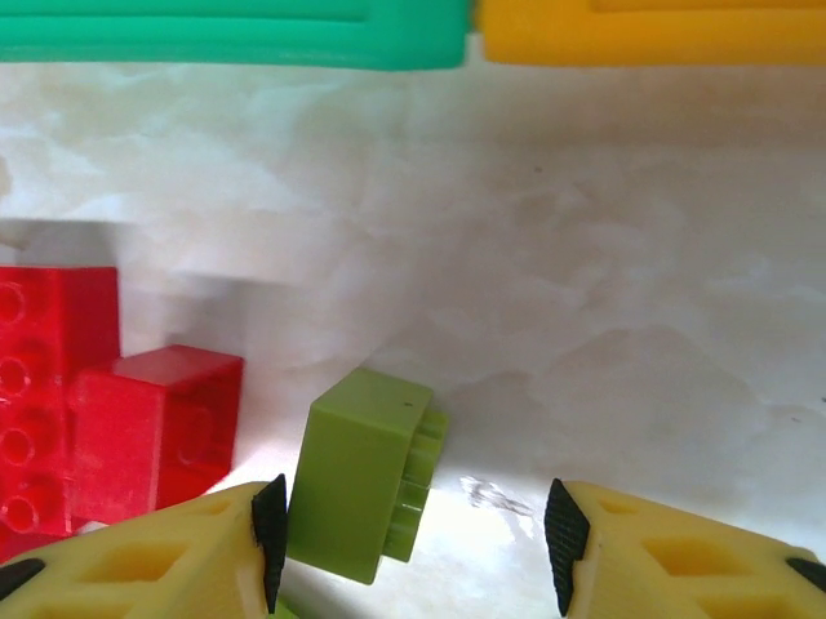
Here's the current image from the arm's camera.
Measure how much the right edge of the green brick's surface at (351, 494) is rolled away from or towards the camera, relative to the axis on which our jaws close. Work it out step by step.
Normal (right, down, forward): [-0.06, 0.08, -0.99]
Line between the fingertips: [1.00, 0.00, 0.00]
Result: Towards the camera by 4°

